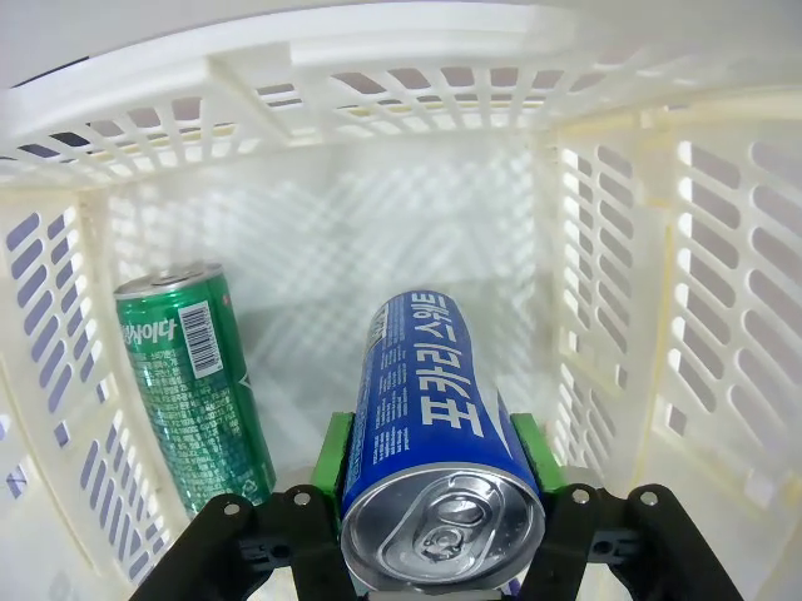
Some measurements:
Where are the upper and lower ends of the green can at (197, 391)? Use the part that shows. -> (169, 268) and (236, 510)
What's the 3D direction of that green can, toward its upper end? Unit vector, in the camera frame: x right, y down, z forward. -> [-0.10, -0.96, -0.25]
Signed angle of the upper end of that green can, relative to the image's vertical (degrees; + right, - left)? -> -15
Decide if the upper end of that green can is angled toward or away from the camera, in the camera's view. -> Toward the camera
